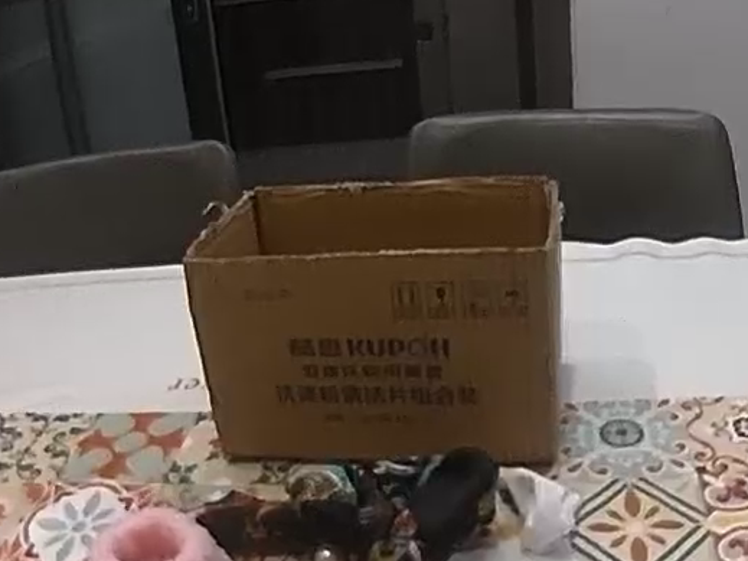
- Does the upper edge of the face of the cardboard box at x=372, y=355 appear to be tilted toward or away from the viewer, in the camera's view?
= toward
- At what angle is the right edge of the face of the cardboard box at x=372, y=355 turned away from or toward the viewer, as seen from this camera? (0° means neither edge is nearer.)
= toward by 14 degrees
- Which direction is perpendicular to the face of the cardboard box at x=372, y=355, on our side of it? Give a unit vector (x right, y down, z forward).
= [-0.21, 0.41, -0.88]
